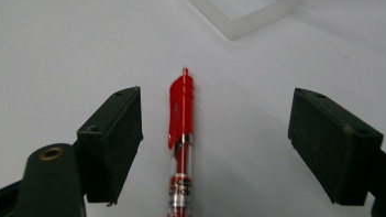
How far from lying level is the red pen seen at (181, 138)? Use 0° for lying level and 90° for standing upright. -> 2 degrees
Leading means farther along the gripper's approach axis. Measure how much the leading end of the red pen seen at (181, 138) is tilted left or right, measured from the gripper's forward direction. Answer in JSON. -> {"direction": "none", "degrees": 0}
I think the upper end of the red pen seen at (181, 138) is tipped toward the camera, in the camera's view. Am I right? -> nope
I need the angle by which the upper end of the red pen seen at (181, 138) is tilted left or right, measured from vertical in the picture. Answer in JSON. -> {"direction": "right", "degrees": 1}
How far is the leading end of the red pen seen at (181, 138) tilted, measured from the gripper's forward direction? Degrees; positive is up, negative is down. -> 36
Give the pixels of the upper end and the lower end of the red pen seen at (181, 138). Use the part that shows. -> (182, 68) and (179, 216)
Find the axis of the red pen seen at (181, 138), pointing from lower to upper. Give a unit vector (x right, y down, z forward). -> [0.00, -0.87, 0.50]
